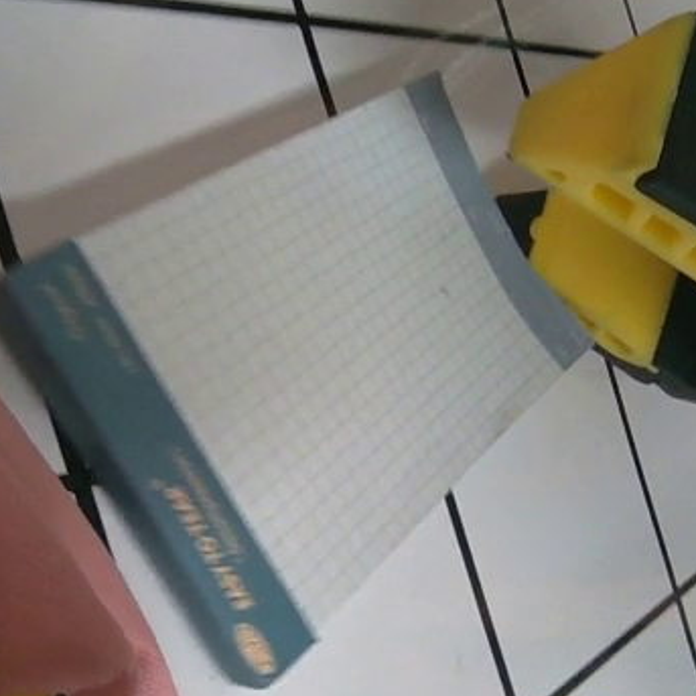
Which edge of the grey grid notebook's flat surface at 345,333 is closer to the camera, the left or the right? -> The left edge
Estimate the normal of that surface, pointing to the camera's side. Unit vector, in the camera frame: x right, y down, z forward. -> [0.64, -0.22, -0.74]
